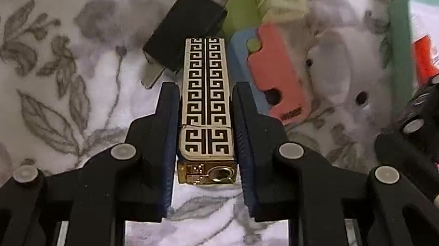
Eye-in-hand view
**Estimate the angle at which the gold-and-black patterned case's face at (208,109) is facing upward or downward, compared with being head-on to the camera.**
44° up

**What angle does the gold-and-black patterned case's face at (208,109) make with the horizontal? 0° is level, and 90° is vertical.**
39°

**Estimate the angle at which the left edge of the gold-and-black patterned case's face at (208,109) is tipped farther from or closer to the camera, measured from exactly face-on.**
2° farther

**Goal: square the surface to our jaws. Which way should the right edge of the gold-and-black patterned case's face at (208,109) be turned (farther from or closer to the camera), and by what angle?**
turn it 3° farther from the camera

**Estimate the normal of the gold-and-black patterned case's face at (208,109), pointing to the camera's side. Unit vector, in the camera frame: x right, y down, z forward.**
x=0.00, y=-0.66, z=-0.75

